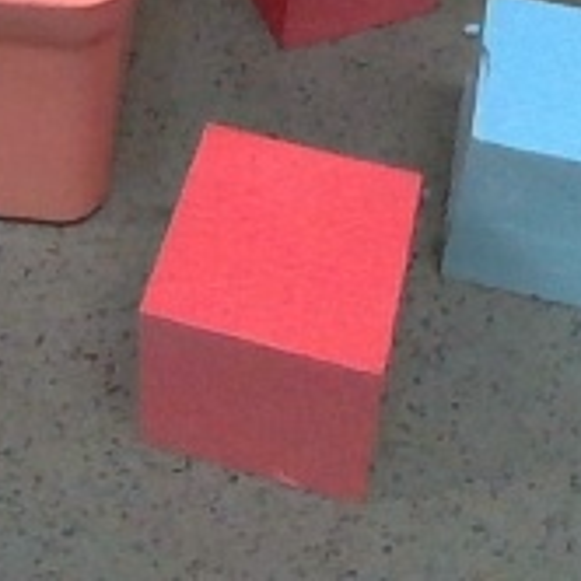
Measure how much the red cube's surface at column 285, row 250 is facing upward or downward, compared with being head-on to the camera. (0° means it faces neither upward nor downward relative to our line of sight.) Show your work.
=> Normal (right, down, forward): (0.07, -0.53, -0.85)
Result: up by 33 deg
